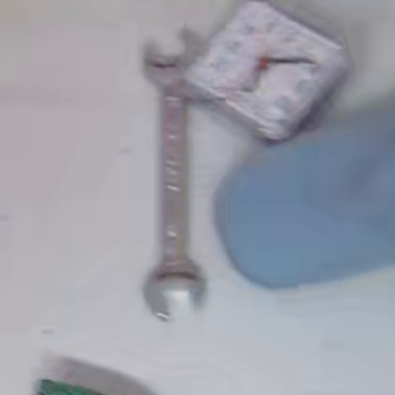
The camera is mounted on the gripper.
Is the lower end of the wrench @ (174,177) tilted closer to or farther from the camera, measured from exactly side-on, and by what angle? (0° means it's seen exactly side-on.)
29 degrees closer.
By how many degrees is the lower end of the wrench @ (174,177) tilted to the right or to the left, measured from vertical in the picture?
1 degree right.
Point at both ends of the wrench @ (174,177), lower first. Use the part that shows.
(177,320) and (171,34)
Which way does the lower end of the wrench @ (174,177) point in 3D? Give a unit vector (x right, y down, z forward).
x=0.02, y=0.89, z=-0.45
